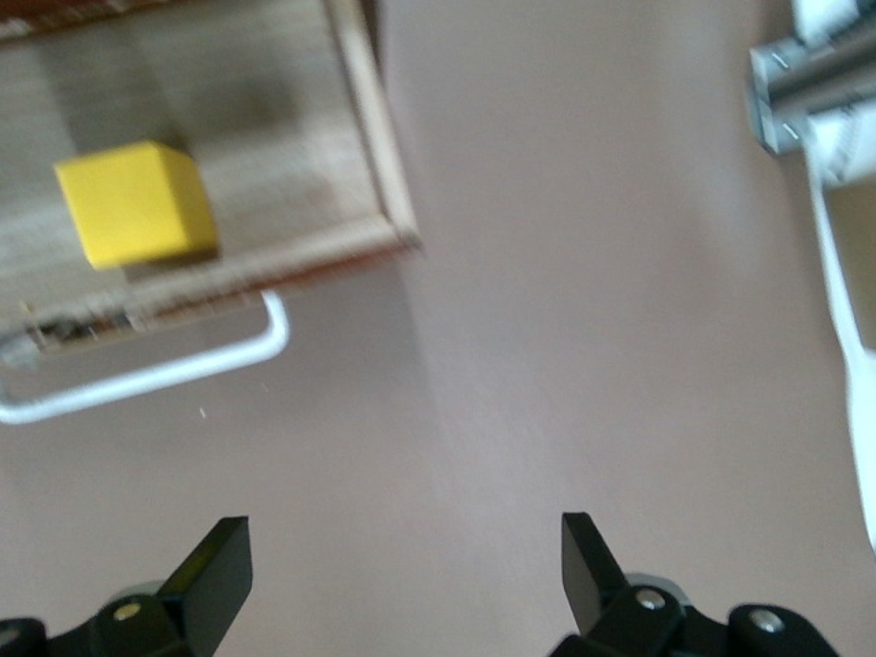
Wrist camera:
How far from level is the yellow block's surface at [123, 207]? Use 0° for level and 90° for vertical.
8 degrees.
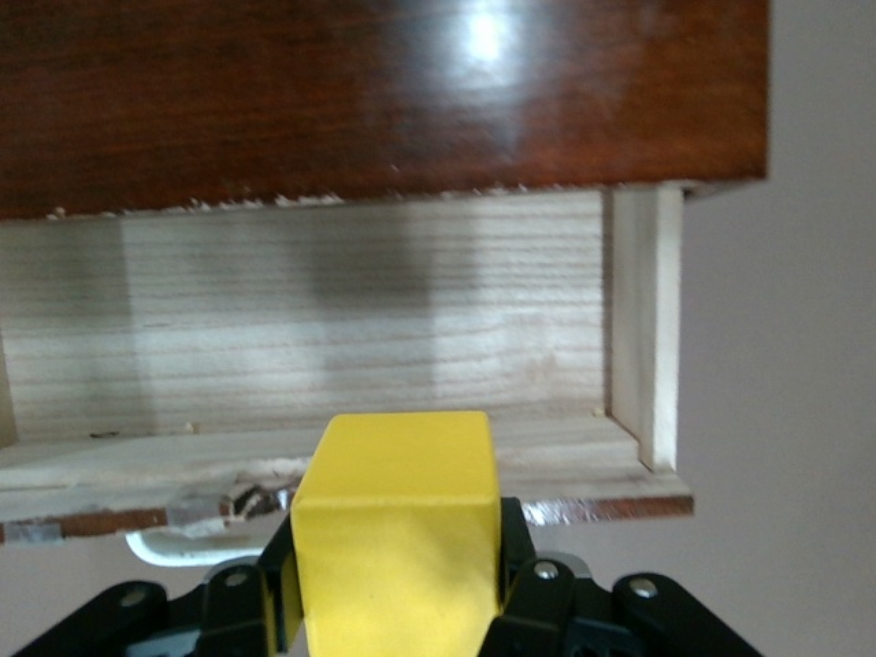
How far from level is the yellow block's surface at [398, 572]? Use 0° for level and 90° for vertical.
4 degrees.
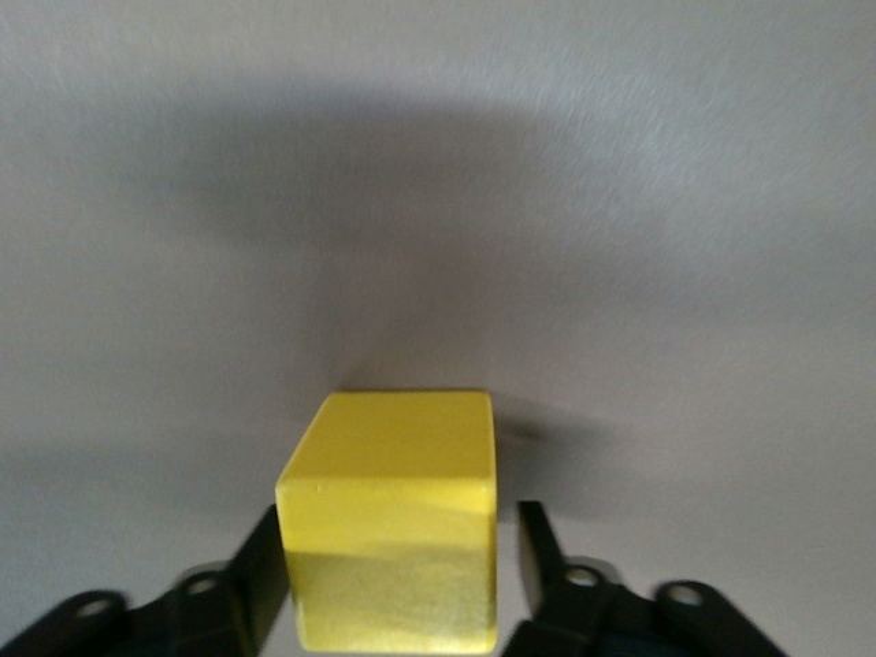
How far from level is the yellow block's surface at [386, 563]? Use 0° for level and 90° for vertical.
3 degrees.
